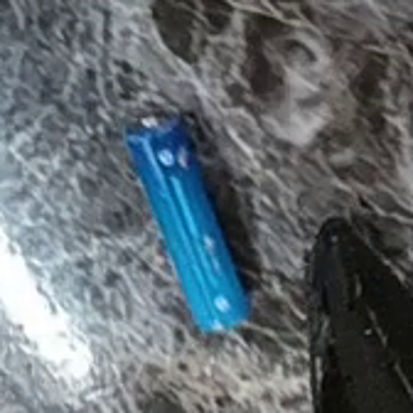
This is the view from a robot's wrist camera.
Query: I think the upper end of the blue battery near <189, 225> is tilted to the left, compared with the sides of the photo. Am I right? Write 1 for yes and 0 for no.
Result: 1
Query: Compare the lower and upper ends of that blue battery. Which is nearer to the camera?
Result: the upper end
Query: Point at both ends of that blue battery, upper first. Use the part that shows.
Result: <150, 120> and <228, 330>
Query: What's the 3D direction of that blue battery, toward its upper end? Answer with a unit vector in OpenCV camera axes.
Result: (-0.31, -0.87, -0.38)
